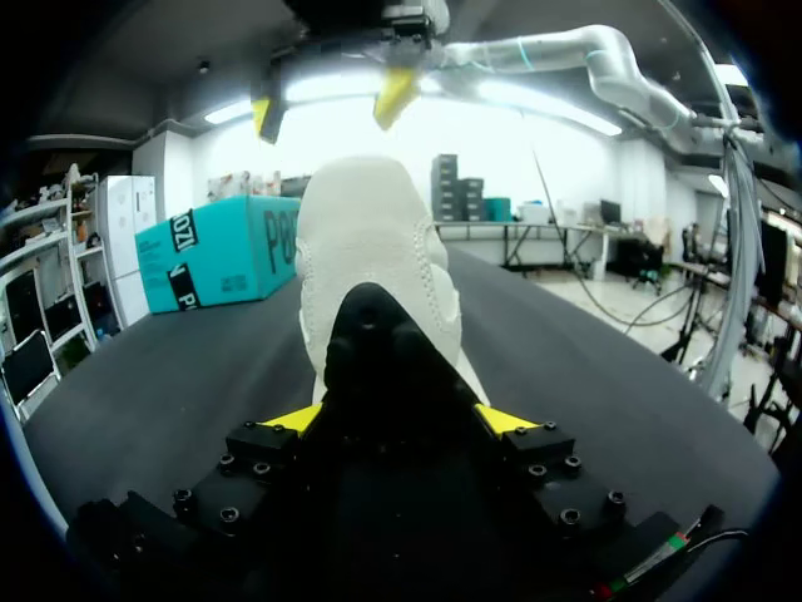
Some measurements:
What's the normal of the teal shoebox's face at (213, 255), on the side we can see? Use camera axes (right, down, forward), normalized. (0.10, 0.34, -0.93)
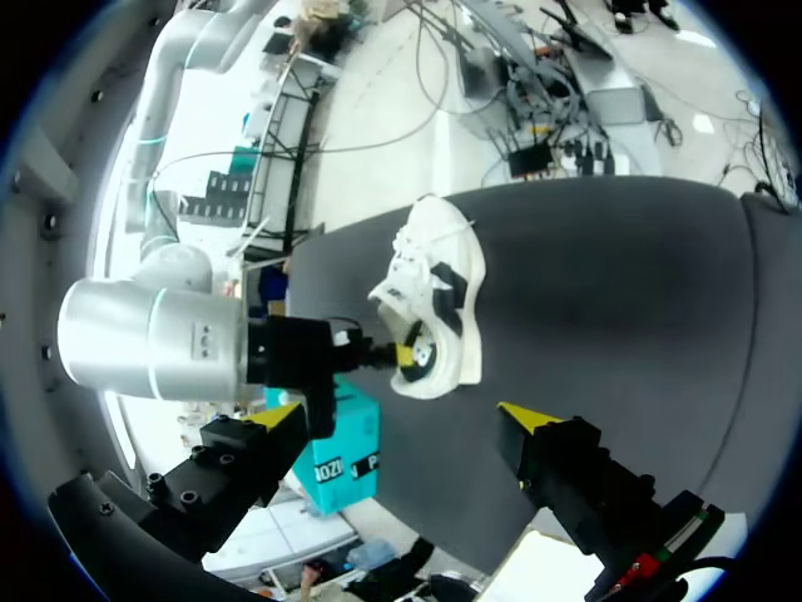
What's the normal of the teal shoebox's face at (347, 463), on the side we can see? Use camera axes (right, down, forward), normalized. (0.68, 0.10, -0.73)
